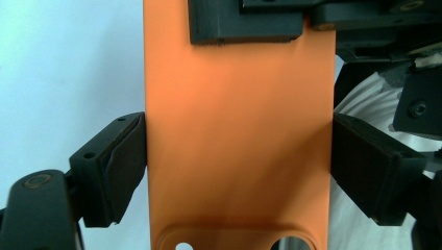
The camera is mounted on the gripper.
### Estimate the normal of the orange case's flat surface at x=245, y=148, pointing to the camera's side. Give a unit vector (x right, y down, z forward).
(-0.03, 0.08, -1.00)

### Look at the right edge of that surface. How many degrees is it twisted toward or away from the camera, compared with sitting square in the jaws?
Toward by 2 degrees.

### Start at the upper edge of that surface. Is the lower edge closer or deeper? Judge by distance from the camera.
Deeper.

